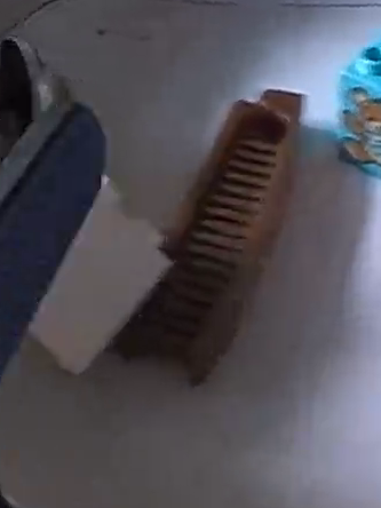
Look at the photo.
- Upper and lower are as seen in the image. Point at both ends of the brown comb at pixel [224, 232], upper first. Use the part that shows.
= [280, 87] and [170, 375]
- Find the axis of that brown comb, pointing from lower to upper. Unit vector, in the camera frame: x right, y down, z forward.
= x=0.34, y=-0.81, z=0.48
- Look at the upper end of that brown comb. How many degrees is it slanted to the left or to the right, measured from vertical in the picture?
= Right by 21 deg
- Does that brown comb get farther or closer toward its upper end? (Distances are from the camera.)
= Farther
